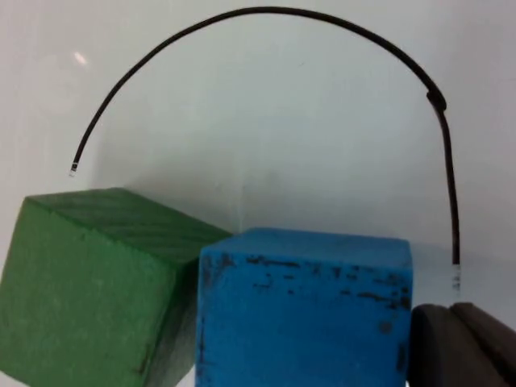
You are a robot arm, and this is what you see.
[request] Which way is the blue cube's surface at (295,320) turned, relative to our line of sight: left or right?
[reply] left
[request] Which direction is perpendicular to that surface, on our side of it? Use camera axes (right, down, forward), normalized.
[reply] (-0.28, 0.01, -0.96)
